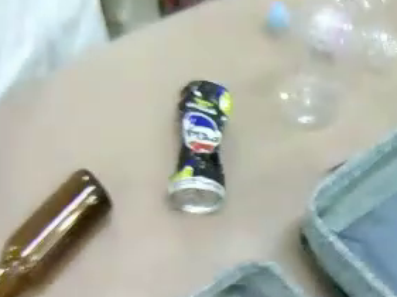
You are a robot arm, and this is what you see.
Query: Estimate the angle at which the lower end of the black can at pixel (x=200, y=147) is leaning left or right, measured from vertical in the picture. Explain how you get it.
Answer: Ends: lower (x=197, y=213); upper (x=206, y=81)
Result: 4 degrees left
